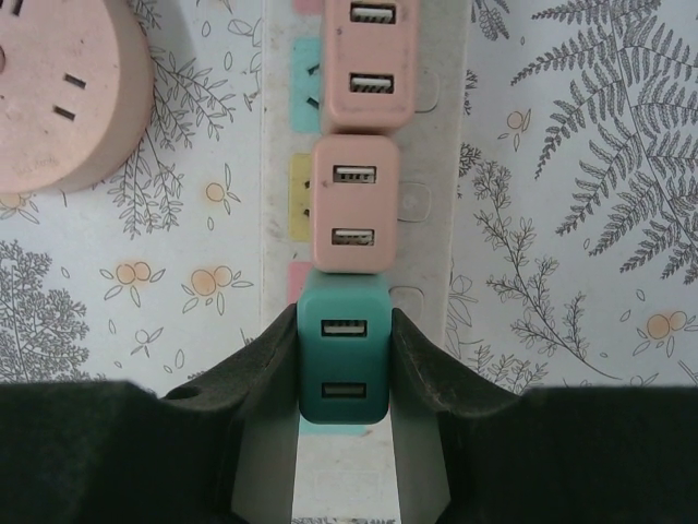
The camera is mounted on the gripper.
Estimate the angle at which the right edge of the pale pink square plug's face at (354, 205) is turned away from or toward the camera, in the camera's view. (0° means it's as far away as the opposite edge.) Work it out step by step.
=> Normal (right, down, forward): x=-0.05, y=0.18, z=-0.98
Result: toward by 2 degrees
